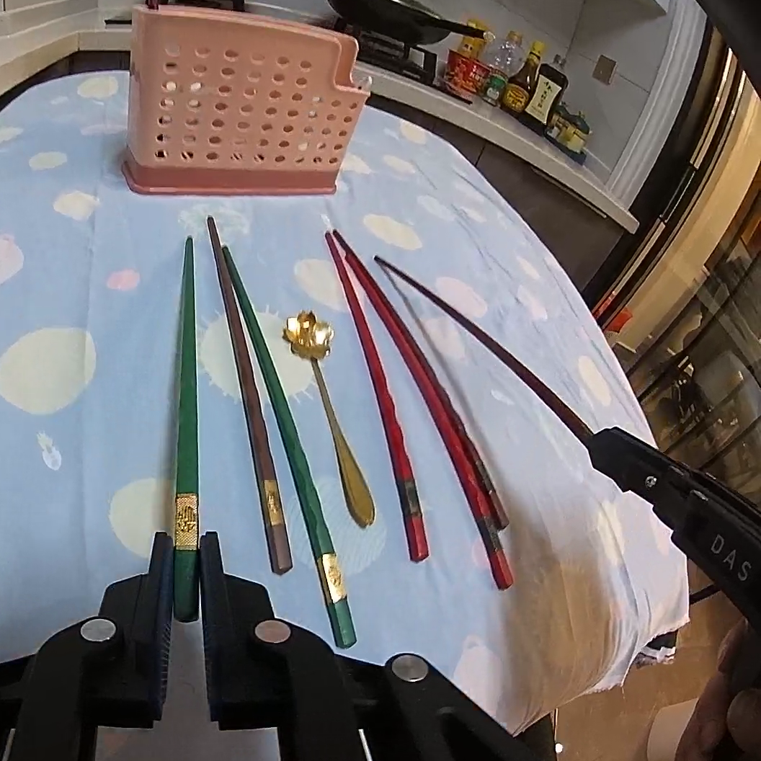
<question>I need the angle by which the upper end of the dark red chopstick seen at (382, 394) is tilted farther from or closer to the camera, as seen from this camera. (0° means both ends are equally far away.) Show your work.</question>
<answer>Ends: upper (326, 232); lower (419, 561)
Axis, lower to upper (right, down, forward): (-0.24, -0.80, 0.56)
Result: farther by 38 degrees</answer>
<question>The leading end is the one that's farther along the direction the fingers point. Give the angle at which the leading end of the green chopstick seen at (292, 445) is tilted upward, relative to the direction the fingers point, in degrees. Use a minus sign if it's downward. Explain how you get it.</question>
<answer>Ends: upper (223, 246); lower (347, 647)
Axis, lower to upper (right, down, forward): (-0.38, -0.80, 0.47)
Fingers: (-0.43, -0.16, 0.89)
Result: 44</answer>
